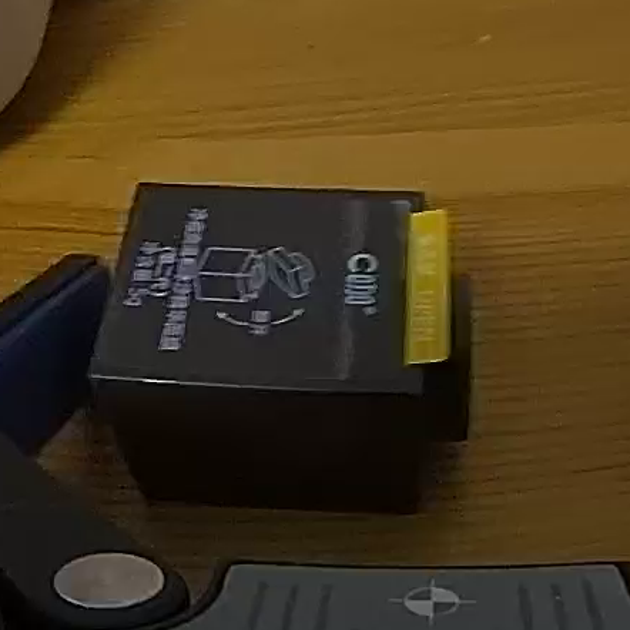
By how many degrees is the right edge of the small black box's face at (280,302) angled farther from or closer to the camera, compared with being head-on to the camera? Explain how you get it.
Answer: Normal (right, down, forward): [-0.05, -0.53, -0.85]
Result: Closer by 5°
